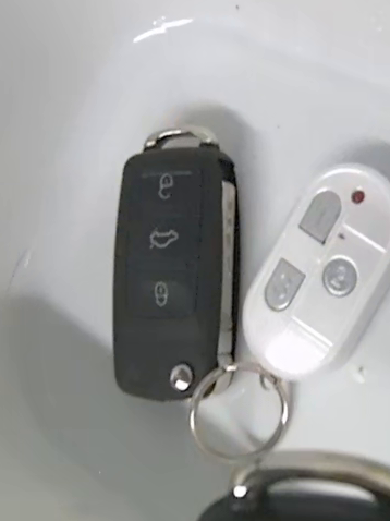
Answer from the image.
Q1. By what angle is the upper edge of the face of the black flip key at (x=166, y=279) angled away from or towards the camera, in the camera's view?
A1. 5 degrees away from the camera.

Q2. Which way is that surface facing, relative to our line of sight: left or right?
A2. Left.

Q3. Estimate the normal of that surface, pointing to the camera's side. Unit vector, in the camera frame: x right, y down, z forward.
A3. [-0.51, -0.10, -0.85]

